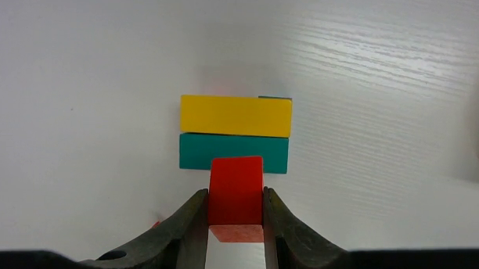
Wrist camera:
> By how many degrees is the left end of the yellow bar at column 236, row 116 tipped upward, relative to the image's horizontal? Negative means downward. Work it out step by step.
Ends: left column 181, row 116; right column 291, row 116
Result: 0
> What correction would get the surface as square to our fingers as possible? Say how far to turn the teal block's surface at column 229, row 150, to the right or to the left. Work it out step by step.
Normal (right, down, forward): (-0.11, 0.09, -0.99)
Fingers: (0.01, -0.72, 0.69)
Result: Turn it 6° right
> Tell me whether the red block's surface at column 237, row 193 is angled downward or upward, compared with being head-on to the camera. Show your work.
Normal (right, down, forward): (-0.13, -0.62, -0.78)
Result: Up
